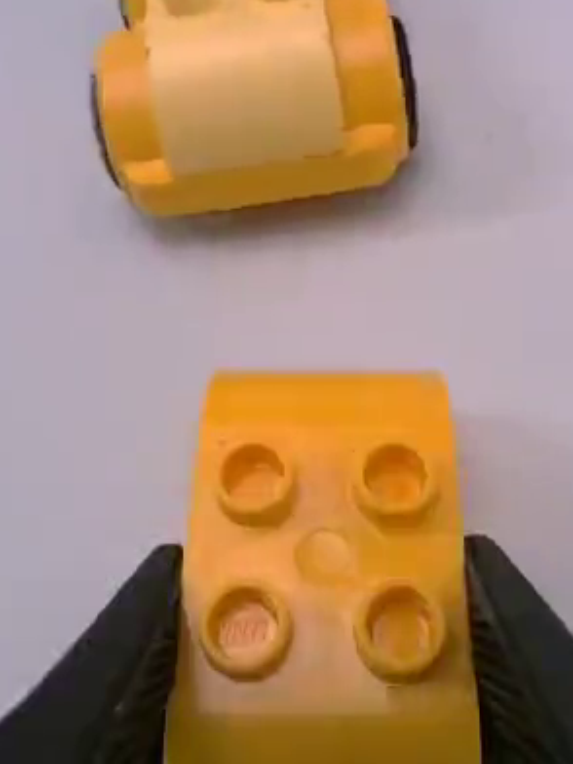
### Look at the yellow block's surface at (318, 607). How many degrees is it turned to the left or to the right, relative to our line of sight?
To the left by 3°

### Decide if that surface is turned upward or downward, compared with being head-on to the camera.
Upward

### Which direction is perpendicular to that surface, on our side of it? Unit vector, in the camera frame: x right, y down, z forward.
[-0.09, -0.45, -0.89]

